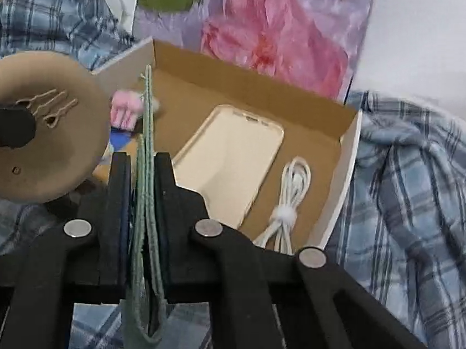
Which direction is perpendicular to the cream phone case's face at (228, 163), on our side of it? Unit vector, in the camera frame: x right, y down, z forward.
[0.15, -0.63, -0.76]
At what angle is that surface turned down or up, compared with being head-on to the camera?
42° up.
